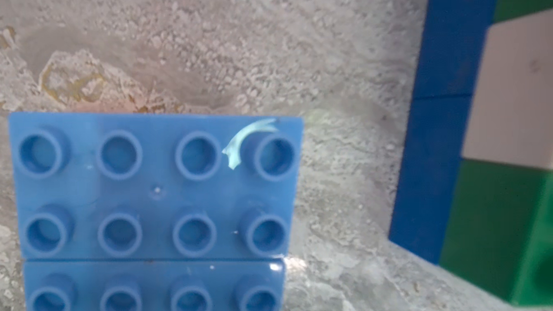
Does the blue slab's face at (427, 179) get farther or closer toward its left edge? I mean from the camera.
Farther
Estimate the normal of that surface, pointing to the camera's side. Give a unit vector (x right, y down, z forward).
(-0.93, 0.01, -0.37)
